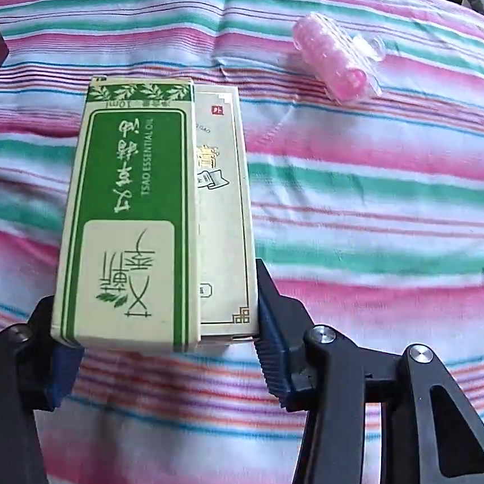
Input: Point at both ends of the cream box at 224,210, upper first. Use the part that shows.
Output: 218,83 and 226,337
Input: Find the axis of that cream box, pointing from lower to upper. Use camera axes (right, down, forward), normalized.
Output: (-0.05, -0.94, 0.34)
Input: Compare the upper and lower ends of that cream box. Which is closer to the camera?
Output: The lower end
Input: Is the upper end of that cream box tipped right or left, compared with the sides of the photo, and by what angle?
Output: 2° left
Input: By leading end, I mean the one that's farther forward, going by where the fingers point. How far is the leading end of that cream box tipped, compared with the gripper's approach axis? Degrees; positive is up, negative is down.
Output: 44
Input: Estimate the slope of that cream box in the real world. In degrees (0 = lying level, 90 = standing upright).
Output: 2°
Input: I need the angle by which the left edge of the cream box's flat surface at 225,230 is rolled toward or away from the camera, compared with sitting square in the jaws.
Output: 1° away from the camera
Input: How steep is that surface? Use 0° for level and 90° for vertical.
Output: 6°
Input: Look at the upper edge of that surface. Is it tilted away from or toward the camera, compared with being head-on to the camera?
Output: Away from the camera
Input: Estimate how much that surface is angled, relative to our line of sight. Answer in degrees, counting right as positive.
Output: 9
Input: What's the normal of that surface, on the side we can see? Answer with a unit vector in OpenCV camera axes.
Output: (0.18, -0.35, -0.92)
